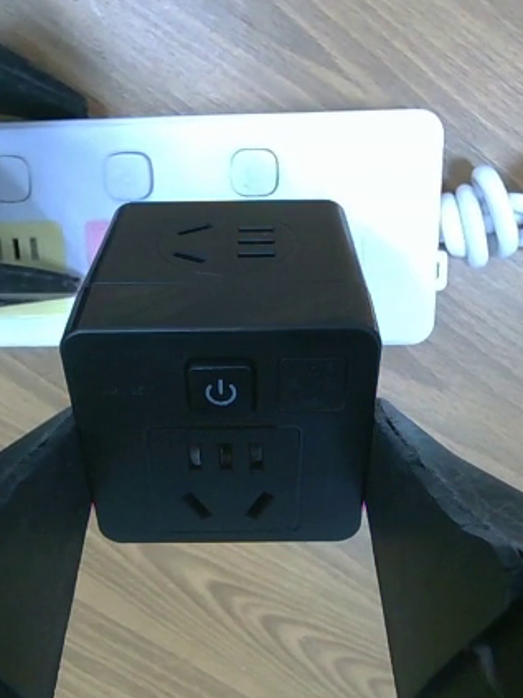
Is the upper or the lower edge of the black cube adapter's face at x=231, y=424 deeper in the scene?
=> Lower
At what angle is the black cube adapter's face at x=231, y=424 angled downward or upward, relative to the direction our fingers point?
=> 20 deg up
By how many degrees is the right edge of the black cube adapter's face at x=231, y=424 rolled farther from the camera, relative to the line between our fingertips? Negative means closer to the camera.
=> 1
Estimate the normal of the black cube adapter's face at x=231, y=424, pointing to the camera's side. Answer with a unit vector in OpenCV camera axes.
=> x=0.04, y=0.52, z=-0.85
